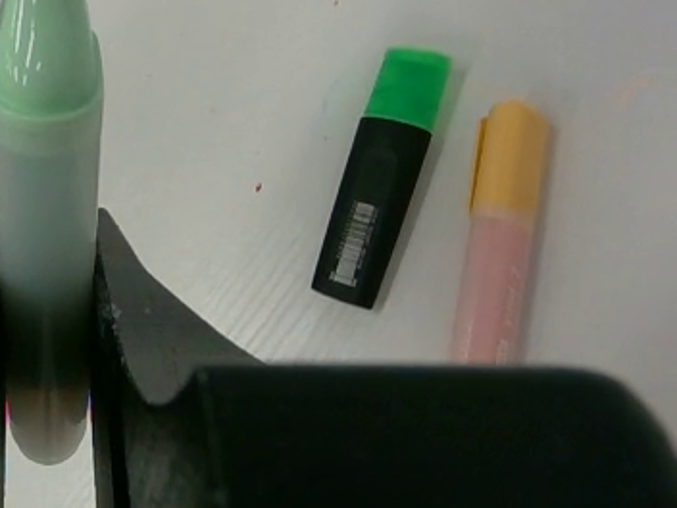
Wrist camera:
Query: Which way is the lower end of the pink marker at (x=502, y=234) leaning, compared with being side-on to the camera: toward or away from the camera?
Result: Toward the camera.
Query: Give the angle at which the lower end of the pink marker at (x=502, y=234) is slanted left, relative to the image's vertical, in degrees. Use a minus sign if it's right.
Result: 7
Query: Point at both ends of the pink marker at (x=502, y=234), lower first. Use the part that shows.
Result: (x=484, y=368) and (x=518, y=102)
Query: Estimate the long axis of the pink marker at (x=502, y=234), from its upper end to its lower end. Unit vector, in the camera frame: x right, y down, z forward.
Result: [-0.19, 0.97, -0.12]
